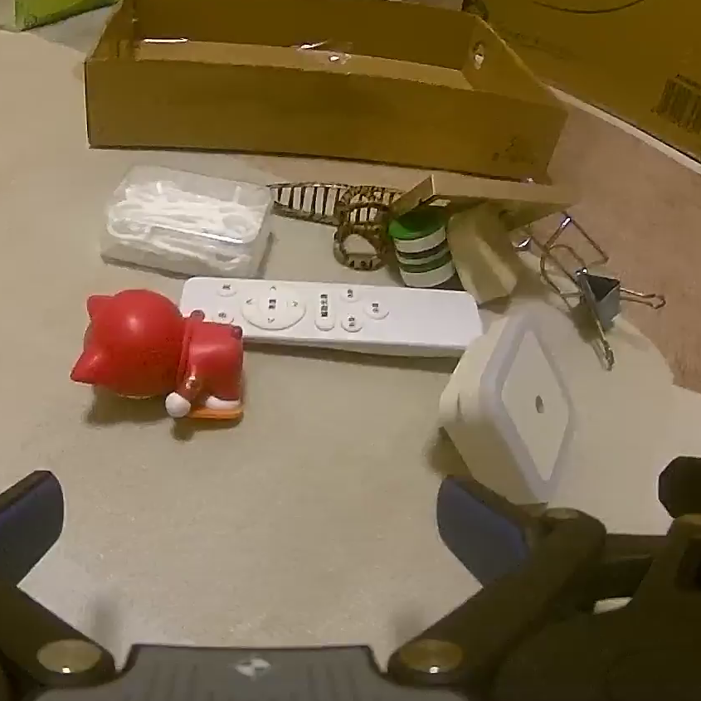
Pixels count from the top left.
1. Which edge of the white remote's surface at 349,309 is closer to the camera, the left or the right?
The left edge.
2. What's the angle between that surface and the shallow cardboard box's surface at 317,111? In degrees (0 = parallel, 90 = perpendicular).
89 degrees.
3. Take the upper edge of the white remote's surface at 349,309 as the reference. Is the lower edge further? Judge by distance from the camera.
No.
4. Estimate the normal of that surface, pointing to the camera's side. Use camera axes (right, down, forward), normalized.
[0.13, -0.63, -0.76]
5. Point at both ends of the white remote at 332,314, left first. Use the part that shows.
180,299 and 483,330
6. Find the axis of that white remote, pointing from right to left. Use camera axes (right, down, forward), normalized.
[-0.99, -0.10, -0.09]
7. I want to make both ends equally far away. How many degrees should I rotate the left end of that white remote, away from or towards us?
Turn it 3 degrees away from us.
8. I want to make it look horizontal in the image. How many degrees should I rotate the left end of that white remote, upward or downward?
Turn it 6 degrees downward.
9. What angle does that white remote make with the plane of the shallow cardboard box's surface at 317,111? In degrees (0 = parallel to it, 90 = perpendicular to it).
8 degrees.
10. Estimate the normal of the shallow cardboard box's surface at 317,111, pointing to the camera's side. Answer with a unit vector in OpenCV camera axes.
[0.13, 0.76, -0.64]
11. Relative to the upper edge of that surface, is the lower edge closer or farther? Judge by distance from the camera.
Farther.
